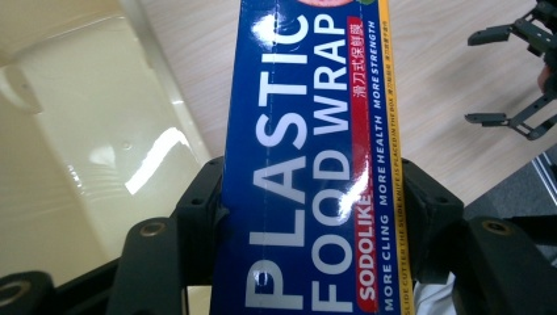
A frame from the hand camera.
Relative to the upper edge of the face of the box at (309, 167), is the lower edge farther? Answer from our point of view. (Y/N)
N
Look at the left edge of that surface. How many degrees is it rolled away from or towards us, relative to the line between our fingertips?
0°
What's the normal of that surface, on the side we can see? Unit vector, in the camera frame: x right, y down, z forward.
x=0.00, y=-0.28, z=-0.96
